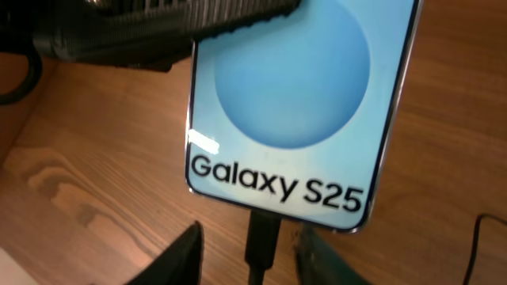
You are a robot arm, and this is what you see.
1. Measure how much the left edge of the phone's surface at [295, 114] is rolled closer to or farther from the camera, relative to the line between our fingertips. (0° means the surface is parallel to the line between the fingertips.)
Farther by 17°.
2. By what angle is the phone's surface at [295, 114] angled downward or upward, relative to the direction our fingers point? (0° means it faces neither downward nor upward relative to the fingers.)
Up by 14°.
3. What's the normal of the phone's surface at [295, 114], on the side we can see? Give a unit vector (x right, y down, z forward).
x=-0.29, y=0.17, z=-0.94
